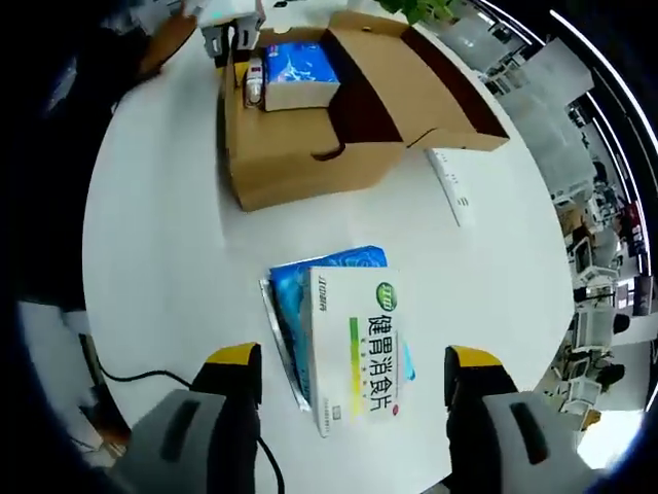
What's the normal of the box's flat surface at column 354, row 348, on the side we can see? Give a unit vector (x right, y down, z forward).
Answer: x=0.27, y=-0.20, z=-0.94
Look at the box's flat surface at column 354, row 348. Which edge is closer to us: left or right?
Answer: the left edge
